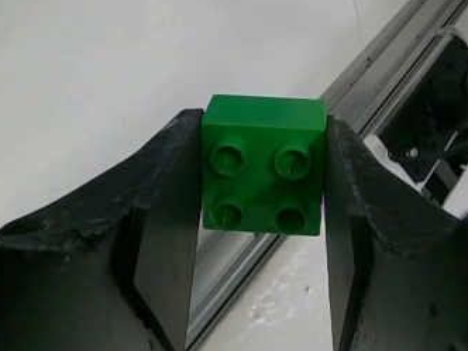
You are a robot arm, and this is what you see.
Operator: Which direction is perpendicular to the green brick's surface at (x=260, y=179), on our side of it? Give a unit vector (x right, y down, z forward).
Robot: [-0.11, 0.50, -0.86]
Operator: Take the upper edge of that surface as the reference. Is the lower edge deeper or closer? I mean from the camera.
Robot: deeper
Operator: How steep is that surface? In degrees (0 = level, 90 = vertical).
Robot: 48 deg
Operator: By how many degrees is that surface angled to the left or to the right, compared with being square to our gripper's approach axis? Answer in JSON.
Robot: {"direction": "left", "degrees": 1}
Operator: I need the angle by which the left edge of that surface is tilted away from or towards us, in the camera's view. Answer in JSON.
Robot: {"direction": "away", "degrees": 5}
